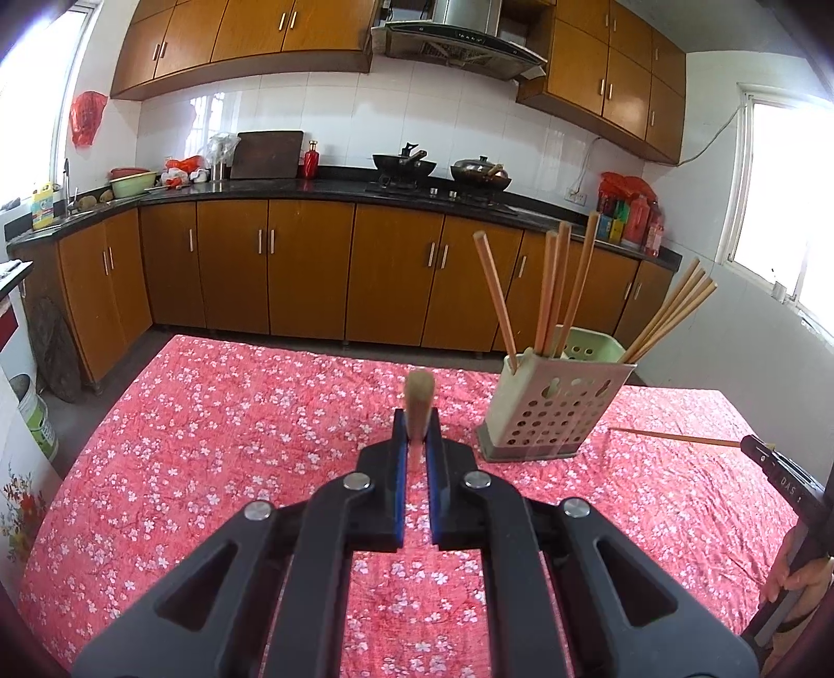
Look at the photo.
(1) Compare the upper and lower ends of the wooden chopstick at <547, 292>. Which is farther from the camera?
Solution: lower
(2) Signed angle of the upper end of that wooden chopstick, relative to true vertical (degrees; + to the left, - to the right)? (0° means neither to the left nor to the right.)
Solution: 9
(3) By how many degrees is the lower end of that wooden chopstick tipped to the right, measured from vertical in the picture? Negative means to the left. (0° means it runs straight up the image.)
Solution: -8
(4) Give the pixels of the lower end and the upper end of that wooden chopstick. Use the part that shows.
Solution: <537, 354> and <553, 230>
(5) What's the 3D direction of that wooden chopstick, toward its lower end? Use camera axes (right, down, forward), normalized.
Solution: x=0.18, y=0.64, z=0.75
